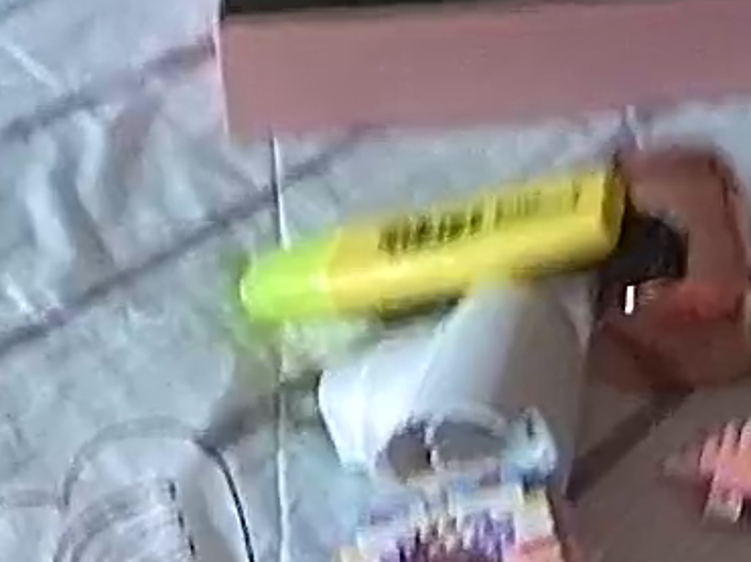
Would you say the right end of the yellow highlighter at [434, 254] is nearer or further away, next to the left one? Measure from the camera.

Nearer.

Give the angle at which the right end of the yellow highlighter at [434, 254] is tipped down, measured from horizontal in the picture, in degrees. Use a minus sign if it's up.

-13

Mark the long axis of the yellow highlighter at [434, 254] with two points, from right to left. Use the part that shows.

[627, 204] and [238, 295]

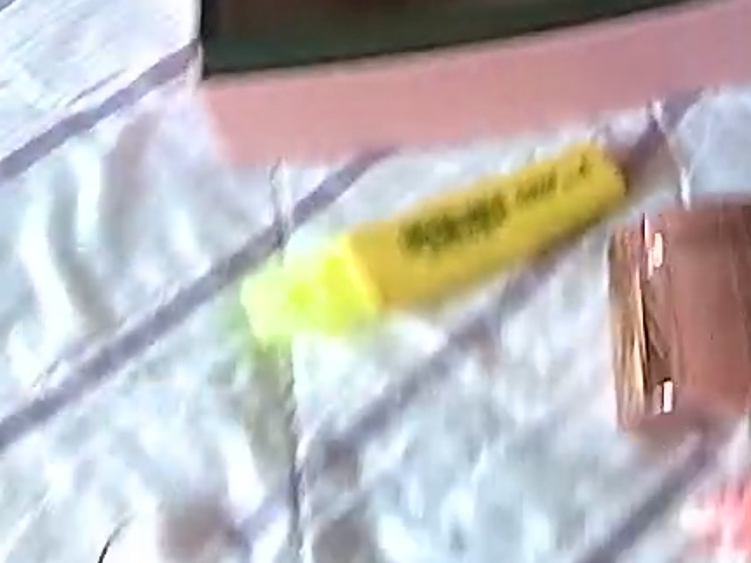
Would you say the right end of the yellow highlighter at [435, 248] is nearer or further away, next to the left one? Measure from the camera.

Further away.

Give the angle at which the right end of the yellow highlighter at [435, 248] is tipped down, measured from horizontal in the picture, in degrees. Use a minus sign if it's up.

-22

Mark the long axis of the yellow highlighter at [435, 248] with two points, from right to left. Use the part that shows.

[618, 165] and [245, 316]

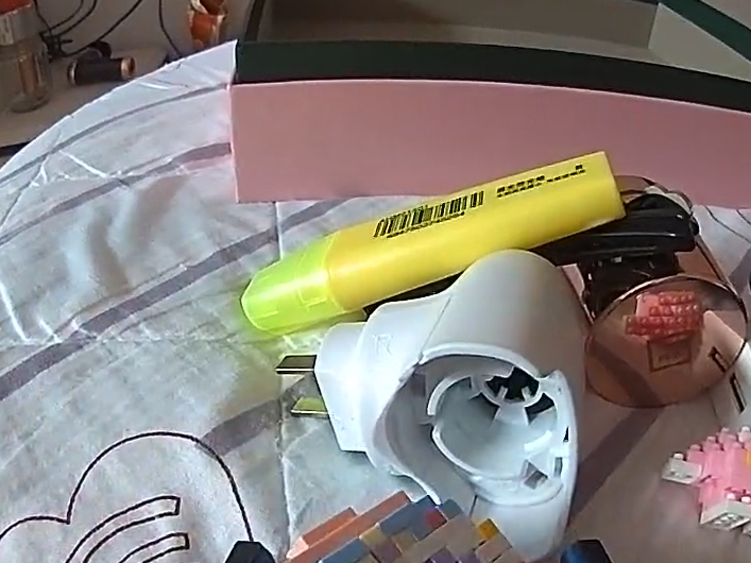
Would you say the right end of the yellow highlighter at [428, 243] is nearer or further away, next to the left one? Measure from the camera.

Nearer.

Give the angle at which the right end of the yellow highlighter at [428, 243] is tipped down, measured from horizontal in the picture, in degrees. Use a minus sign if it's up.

-21

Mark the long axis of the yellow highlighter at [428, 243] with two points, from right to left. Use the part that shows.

[615, 177] and [244, 316]

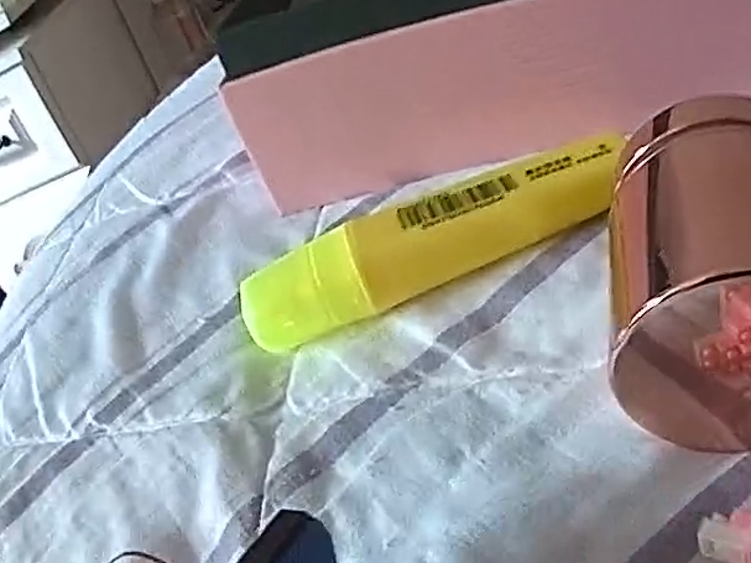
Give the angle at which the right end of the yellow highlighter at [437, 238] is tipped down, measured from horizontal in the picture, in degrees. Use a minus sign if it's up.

-23

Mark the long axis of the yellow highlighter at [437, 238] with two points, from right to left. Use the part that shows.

[632, 159] and [246, 324]

